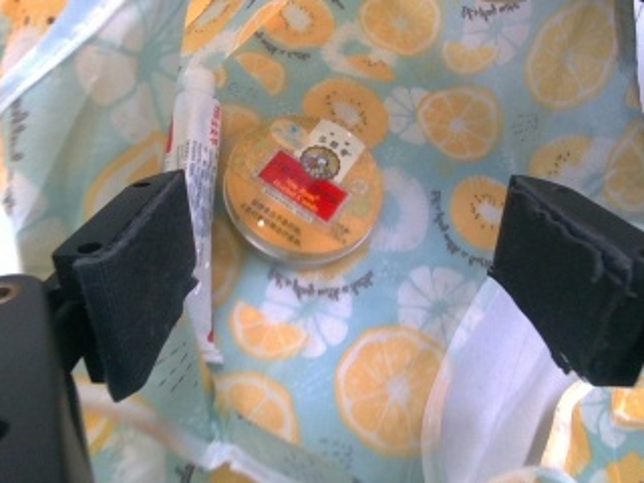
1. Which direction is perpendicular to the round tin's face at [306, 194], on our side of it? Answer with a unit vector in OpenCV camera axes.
(0.22, -0.39, -0.89)
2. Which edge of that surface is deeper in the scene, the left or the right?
Right
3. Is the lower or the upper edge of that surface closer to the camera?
Lower
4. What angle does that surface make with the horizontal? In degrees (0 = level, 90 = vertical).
1°
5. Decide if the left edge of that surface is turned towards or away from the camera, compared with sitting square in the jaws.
Towards
